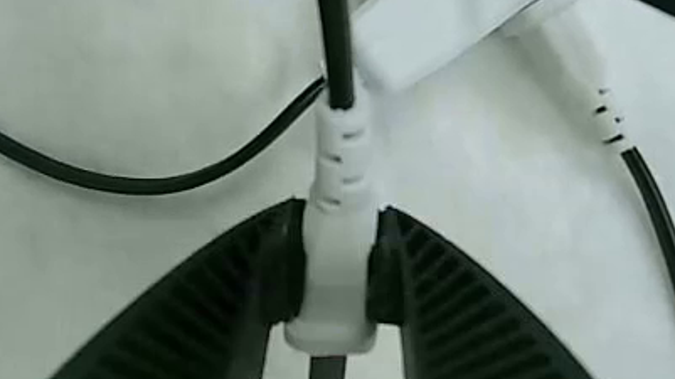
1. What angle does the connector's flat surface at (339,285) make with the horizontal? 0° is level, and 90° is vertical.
25°
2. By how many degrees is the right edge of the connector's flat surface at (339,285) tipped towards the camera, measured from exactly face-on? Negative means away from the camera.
1
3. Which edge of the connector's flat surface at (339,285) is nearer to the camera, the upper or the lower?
upper
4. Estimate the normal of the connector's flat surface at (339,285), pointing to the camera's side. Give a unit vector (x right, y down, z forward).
(-0.02, 0.32, -0.95)
